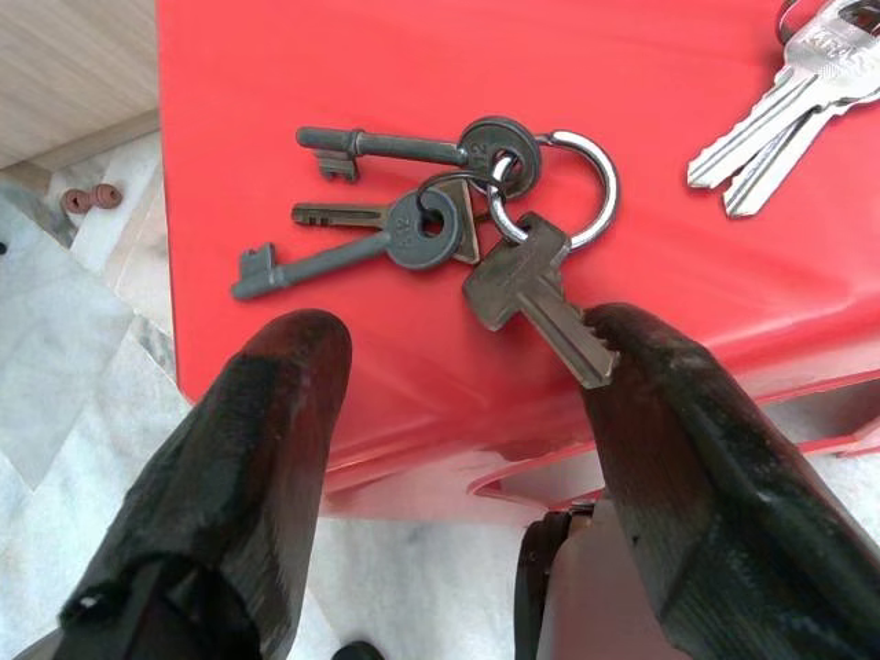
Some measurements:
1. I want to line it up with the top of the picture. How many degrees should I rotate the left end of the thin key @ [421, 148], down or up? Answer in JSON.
{"turn": "up", "degrees": 2}
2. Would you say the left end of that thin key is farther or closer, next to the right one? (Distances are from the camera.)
Farther
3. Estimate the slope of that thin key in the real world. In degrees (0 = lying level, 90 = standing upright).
1 degree
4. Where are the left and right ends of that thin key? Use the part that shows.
[298, 152] and [542, 145]
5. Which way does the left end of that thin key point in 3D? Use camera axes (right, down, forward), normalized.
[-0.89, -0.12, 0.44]
